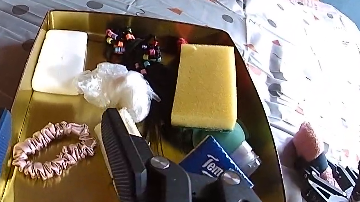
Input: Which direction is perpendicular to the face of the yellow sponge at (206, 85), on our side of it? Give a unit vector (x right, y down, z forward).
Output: (0.06, -0.52, -0.85)
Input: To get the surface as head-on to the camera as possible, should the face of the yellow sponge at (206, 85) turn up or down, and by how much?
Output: Turn it 35 deg down
